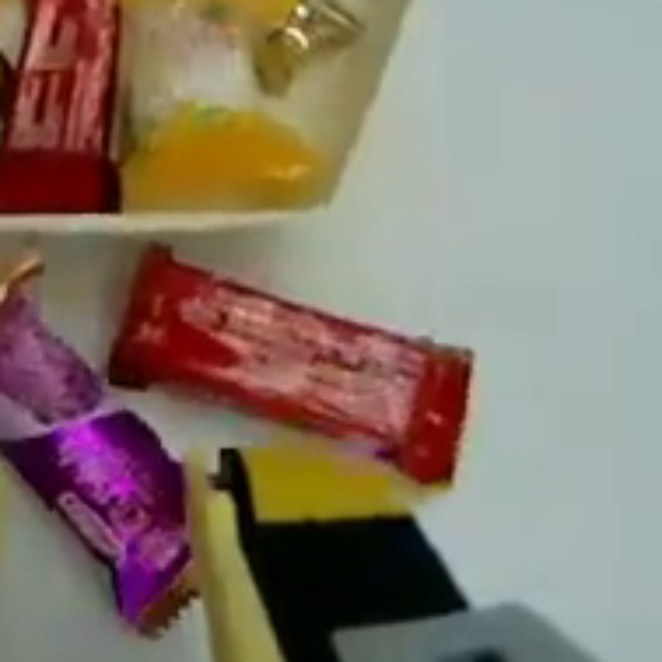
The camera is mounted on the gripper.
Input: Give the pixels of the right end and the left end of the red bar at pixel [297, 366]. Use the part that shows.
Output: [473, 415] and [121, 309]
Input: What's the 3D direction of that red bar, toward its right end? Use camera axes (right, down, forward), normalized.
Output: x=0.94, y=0.30, z=0.18
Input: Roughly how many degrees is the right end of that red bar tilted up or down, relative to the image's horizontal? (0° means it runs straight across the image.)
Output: Down by 17 degrees
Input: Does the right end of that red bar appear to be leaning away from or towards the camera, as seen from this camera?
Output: Away from the camera
